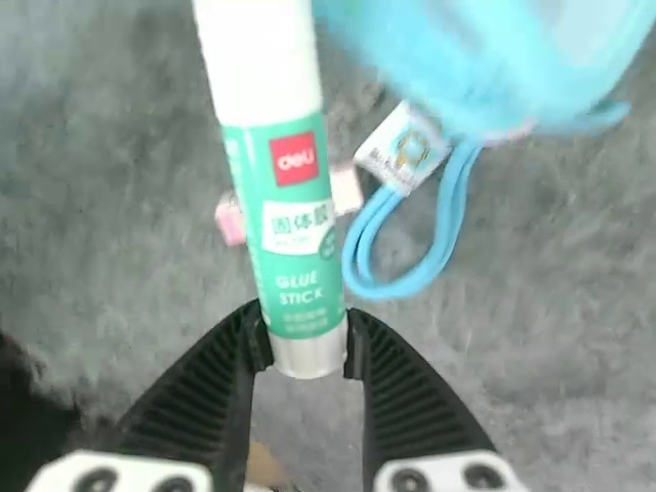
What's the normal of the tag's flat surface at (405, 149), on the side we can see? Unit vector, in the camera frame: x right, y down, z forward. [0.04, 0.45, -0.89]
